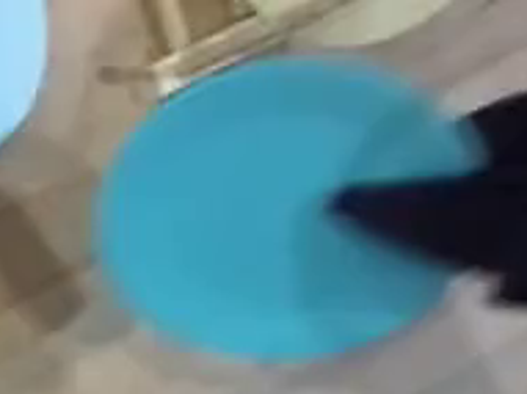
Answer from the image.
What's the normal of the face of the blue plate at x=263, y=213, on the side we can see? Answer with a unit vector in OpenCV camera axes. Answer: (0.08, 0.33, -0.94)
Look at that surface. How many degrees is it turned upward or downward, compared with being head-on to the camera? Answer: 20 degrees down
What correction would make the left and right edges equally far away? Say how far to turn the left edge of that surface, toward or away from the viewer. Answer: Turn it 5 degrees away from the viewer
